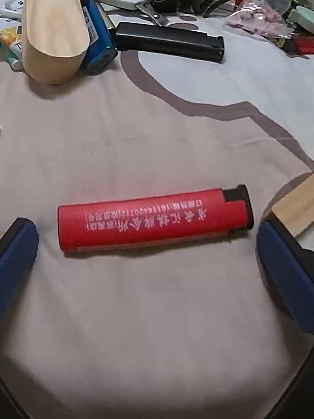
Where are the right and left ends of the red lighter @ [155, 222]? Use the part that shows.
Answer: [252, 206] and [57, 232]
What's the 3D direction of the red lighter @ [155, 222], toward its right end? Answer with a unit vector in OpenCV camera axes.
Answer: (0.99, -0.13, 0.10)
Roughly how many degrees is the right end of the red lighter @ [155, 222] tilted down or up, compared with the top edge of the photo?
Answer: up by 7°
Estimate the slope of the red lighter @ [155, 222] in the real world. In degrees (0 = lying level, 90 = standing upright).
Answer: 3°
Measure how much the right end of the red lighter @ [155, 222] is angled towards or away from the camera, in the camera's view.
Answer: away by 5°
